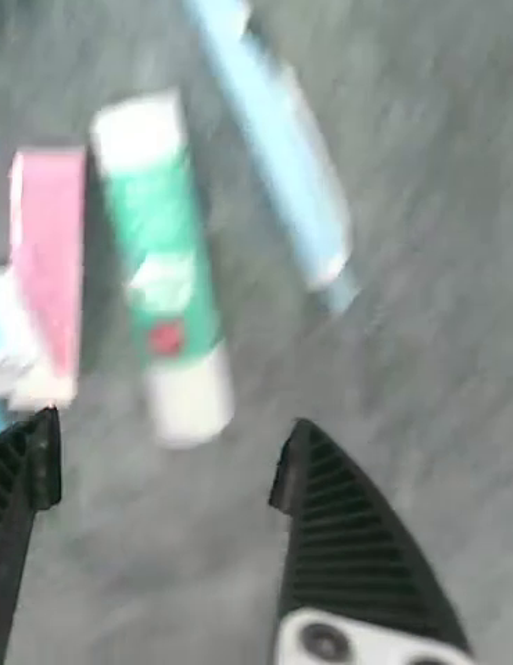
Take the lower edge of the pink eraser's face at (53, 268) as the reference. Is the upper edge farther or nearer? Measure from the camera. Nearer.
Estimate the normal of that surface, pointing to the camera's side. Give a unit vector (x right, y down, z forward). [0.28, 0.29, -0.91]
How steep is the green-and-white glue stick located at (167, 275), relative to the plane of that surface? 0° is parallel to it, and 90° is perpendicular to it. 0 degrees.
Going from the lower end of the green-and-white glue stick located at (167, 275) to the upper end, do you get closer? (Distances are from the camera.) Yes.
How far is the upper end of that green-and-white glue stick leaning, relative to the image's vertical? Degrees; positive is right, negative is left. -12
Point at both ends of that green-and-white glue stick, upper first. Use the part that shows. (130, 99) and (203, 444)
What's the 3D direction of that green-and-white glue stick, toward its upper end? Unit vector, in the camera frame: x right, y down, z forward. [-0.16, -0.92, -0.35]
